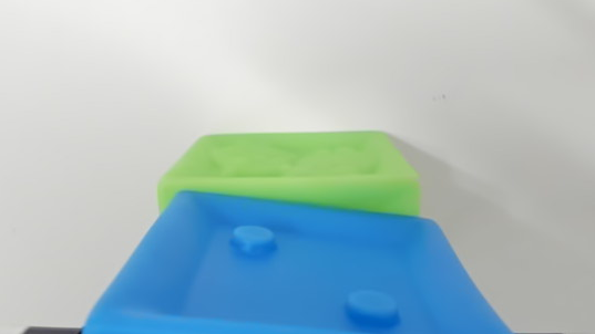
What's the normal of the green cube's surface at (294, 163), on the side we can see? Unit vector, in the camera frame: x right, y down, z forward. (-0.02, -0.97, -0.26)
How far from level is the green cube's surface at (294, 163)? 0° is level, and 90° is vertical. 88°
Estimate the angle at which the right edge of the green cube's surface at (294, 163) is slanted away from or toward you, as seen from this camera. toward me by 5°
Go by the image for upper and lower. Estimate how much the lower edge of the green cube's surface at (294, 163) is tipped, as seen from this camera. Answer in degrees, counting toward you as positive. 75
